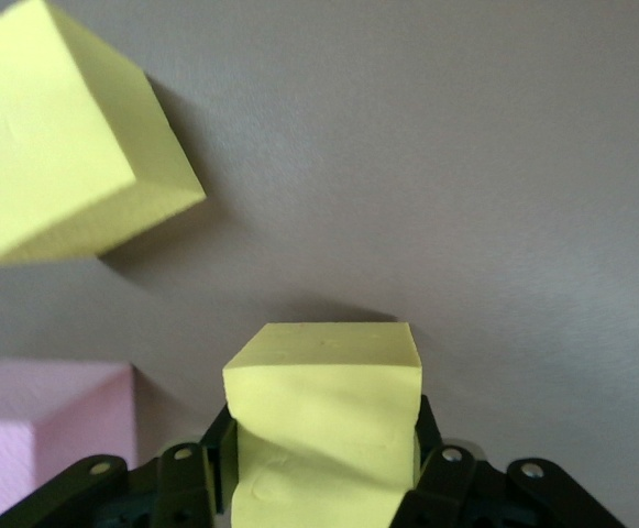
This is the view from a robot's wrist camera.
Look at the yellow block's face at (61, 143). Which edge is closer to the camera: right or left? Right.
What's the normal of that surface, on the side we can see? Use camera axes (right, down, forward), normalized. [-0.08, 0.07, -0.99]
